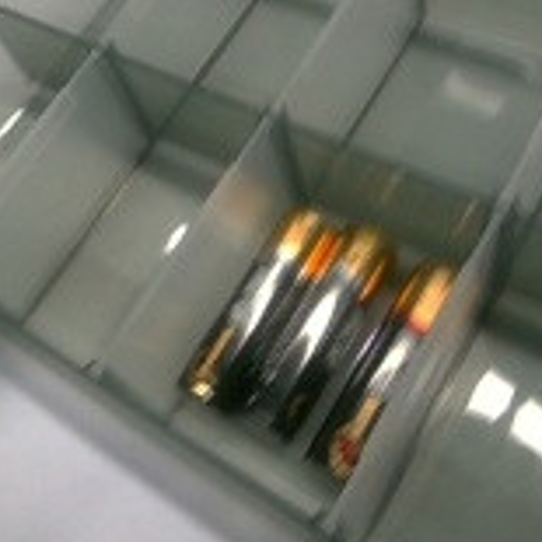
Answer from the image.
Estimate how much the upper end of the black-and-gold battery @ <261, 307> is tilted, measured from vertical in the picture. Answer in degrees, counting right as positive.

33

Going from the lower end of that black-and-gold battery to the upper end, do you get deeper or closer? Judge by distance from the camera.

deeper

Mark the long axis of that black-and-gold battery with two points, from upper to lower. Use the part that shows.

<321, 214> and <201, 401>

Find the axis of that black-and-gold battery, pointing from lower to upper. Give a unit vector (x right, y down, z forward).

x=0.53, y=-0.82, z=0.23

